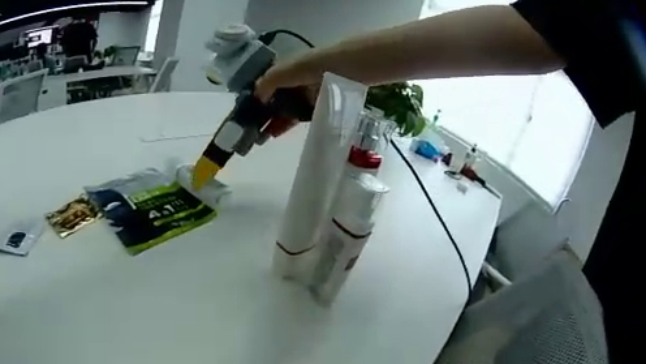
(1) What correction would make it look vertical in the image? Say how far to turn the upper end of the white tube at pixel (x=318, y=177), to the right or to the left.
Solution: turn it to the left by 17 deg
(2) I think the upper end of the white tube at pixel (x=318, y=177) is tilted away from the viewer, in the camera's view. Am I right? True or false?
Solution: false
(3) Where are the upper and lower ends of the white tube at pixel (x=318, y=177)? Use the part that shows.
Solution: (x=346, y=78) and (x=285, y=277)
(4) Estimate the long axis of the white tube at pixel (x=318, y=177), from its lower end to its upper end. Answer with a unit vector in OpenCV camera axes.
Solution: [0.30, -0.89, -0.35]
